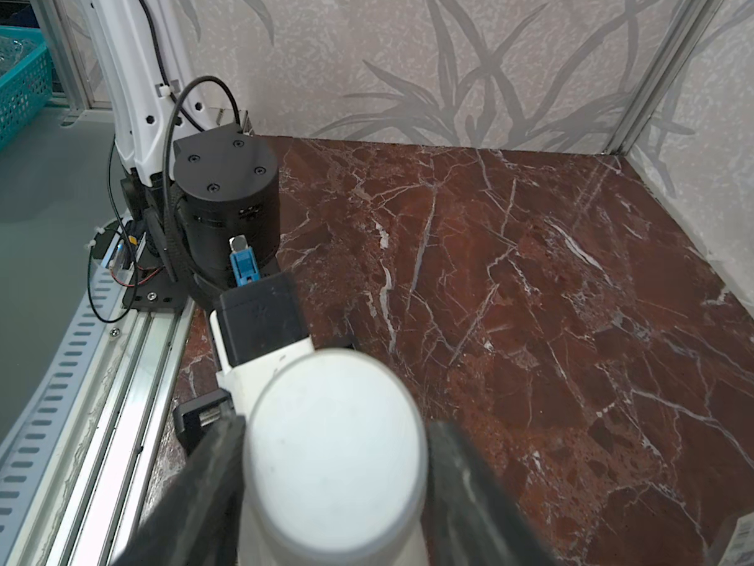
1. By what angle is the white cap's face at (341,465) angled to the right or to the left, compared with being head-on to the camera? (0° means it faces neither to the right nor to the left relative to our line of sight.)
0°
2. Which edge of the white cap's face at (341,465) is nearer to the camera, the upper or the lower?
lower
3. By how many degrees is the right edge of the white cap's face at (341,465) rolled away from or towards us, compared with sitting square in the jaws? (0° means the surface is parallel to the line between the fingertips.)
1° towards
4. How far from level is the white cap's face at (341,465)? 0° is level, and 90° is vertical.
6°
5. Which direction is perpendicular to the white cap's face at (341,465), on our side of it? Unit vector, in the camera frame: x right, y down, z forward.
(0.06, -0.54, -0.84)
